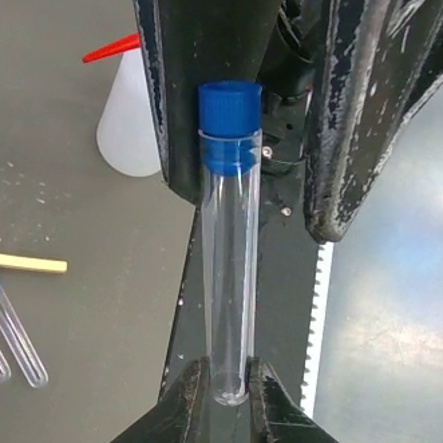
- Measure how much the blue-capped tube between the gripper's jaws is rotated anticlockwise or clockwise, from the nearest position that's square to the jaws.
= clockwise by 1°
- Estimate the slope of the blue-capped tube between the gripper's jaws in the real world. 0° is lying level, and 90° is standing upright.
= 44°
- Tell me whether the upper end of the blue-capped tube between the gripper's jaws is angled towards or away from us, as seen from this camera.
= towards
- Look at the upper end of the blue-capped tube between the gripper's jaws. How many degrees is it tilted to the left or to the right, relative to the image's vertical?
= 0°
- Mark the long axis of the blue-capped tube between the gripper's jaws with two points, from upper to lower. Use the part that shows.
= (230,81) and (230,406)
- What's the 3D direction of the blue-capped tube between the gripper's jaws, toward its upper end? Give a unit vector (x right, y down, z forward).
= [-0.01, -0.88, -0.47]
